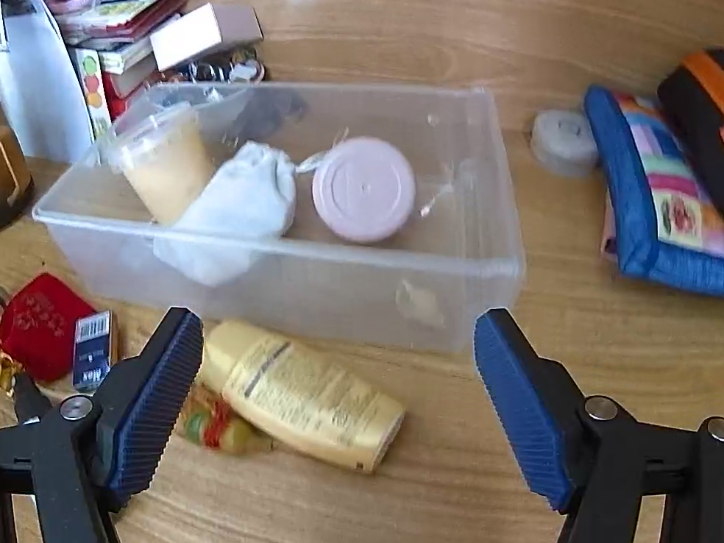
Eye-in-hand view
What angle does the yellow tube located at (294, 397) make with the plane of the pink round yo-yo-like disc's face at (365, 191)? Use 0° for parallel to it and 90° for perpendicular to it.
21 degrees

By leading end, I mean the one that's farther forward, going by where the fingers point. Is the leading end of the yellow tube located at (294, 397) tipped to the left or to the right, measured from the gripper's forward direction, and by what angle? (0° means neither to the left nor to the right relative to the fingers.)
left by 58 degrees

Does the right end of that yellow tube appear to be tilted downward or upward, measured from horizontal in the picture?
down

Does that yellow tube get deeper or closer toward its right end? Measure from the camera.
closer

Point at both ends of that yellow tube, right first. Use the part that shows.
(387, 449) and (205, 338)

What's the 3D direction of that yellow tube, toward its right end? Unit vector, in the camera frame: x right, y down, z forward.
(0.86, 0.39, -0.34)

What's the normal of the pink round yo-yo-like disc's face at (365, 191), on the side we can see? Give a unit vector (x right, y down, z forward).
(0.02, 0.00, -1.00)

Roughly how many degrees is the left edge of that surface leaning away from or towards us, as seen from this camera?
towards by 1 degree

